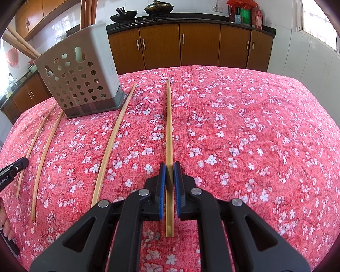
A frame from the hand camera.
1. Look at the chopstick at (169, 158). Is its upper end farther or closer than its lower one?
Farther
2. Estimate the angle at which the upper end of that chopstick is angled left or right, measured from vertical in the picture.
0 degrees
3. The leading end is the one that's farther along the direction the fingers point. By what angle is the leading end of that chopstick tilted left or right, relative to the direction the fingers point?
1 degree left
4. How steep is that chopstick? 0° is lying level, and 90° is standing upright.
0 degrees
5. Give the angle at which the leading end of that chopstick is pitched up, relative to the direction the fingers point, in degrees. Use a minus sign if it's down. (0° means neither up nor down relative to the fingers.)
34
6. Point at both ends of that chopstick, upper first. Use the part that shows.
(168, 77) and (170, 237)
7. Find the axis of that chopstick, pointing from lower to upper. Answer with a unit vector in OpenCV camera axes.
[-0.01, -0.77, 0.64]
